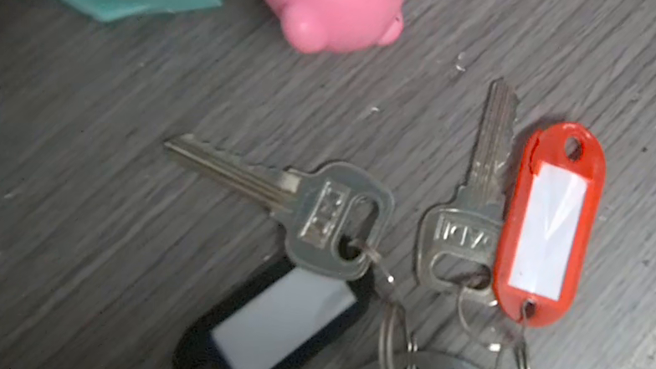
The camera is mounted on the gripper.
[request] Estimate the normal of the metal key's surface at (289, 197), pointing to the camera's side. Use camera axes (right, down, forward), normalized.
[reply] (-0.08, -0.19, -0.98)
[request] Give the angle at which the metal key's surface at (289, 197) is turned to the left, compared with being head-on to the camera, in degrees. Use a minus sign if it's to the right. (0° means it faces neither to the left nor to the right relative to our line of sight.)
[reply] 8
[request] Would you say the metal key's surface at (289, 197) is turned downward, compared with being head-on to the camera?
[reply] no
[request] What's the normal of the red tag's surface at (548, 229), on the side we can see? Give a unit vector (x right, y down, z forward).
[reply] (-0.04, -0.04, -1.00)
